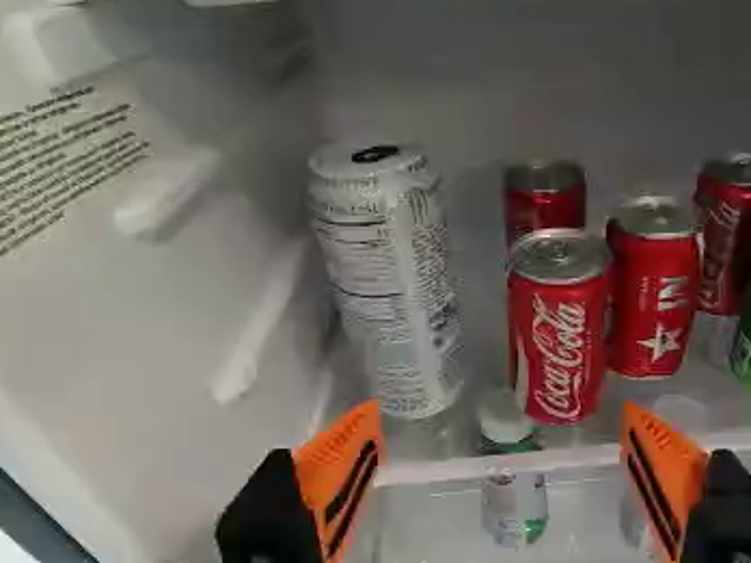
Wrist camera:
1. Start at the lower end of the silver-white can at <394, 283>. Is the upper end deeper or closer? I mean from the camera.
Closer
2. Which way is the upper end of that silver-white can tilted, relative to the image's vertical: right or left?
Left
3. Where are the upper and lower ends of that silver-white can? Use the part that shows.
<358, 140> and <428, 416>
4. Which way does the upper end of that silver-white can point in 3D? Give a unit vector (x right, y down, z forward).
x=-0.22, y=-0.86, z=-0.46
